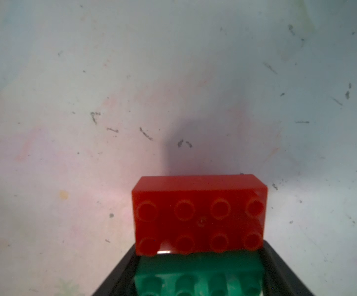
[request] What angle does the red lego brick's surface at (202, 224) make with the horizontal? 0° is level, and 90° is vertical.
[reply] 8 degrees
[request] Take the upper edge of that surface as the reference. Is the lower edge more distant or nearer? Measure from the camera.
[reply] more distant
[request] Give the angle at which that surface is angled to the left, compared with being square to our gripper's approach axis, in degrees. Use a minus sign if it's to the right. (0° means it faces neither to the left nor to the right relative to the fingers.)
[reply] -5
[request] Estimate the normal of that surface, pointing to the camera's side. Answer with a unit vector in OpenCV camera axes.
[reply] (-0.02, 0.09, -1.00)
